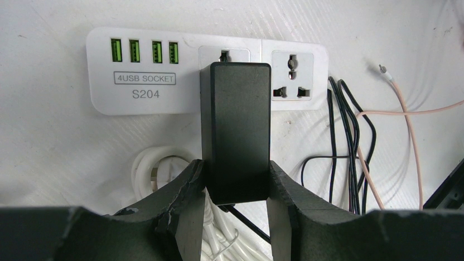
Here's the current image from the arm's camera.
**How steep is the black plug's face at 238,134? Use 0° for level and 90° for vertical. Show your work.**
Normal (right, down, forward): (0.19, 0.09, -0.98)
Up: (0.38, 0.13, -0.92)
Result: 12°

